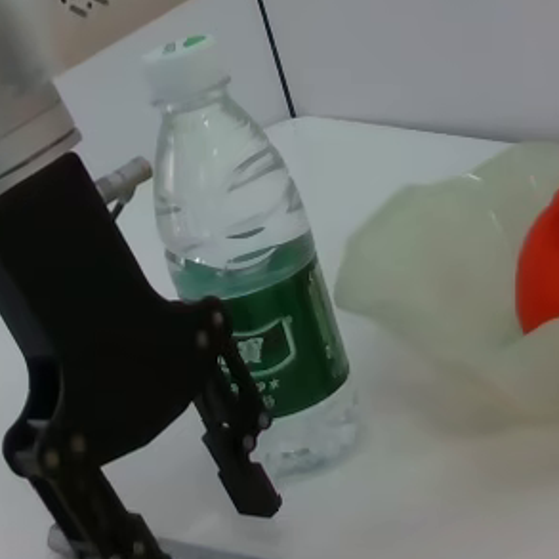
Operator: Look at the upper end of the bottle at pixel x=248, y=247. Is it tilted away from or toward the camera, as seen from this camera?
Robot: Toward.
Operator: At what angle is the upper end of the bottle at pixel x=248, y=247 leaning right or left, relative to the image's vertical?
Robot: Left by 22 degrees.
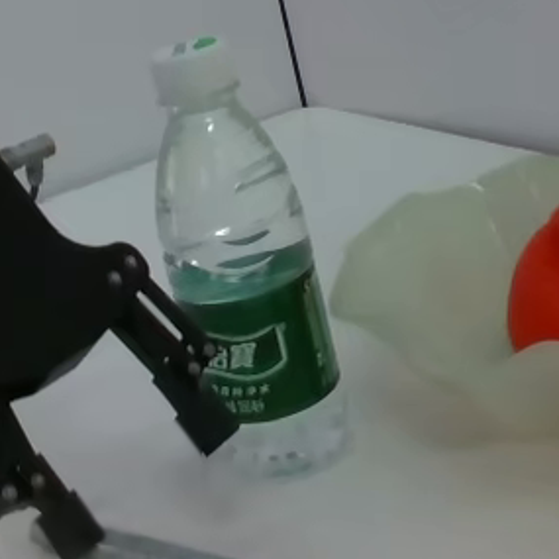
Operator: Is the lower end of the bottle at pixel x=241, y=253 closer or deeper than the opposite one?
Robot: Deeper.
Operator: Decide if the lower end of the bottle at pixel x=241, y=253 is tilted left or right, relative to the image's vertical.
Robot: Right.
